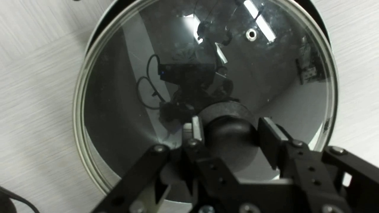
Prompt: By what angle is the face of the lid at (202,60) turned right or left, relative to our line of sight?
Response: right by 6 degrees

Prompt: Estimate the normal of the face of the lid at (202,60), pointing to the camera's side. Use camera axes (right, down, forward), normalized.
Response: [0.05, 0.22, -0.97]

